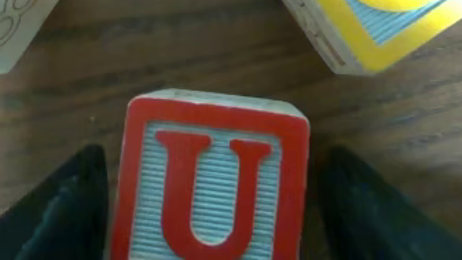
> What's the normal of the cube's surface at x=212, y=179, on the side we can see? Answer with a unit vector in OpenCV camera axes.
[0.00, 0.10, -0.99]
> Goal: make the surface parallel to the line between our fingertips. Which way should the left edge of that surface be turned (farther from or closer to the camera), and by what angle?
turn it closer to the camera by 3°
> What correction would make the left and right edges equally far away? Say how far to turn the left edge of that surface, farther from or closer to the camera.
turn it closer to the camera by 3°
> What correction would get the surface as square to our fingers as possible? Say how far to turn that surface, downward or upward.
turn it down by 35°
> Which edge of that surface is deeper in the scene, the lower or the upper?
lower
